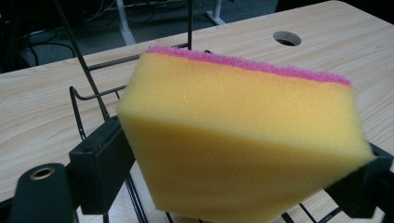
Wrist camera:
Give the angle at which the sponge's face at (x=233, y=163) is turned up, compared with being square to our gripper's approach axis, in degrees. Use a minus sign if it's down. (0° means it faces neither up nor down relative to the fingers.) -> -33
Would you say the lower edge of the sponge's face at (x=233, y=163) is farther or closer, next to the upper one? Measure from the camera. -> farther
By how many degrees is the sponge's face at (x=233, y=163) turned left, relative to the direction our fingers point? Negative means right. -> 11
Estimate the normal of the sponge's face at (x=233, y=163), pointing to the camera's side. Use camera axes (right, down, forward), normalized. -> [-0.16, 0.76, -0.63]
